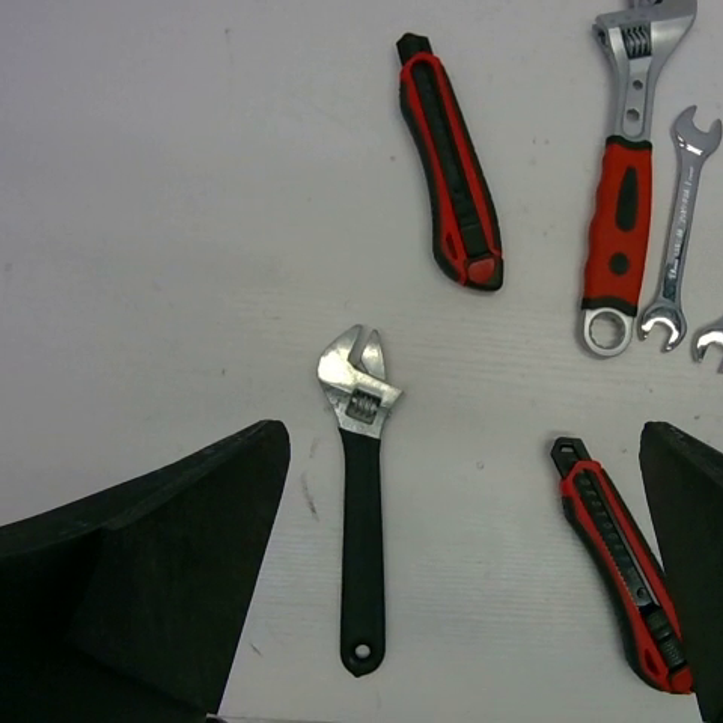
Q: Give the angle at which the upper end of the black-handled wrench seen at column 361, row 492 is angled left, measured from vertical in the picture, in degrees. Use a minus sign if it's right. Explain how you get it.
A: Ends: upper column 357, row 326; lower column 366, row 675
Result: 1
